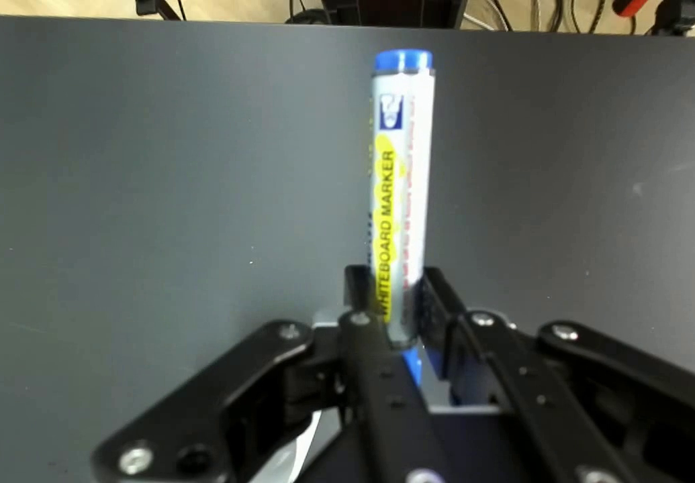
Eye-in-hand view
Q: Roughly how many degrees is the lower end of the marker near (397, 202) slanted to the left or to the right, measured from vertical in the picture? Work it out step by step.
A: Ends: lower (395, 347); upper (400, 49)
Result: 1° to the left
